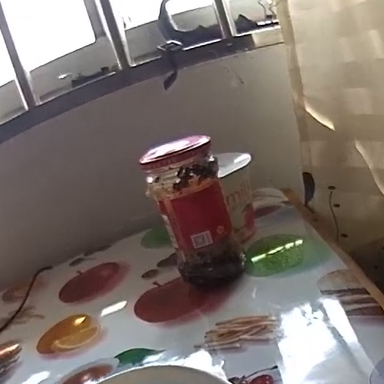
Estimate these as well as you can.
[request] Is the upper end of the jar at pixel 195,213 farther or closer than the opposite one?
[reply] closer
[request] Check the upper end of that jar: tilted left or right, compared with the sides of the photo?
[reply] left
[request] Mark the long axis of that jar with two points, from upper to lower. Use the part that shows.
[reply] 174,140 and 217,286
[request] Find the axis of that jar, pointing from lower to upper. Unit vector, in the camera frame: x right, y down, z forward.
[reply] x=-0.27, y=-0.93, z=-0.25
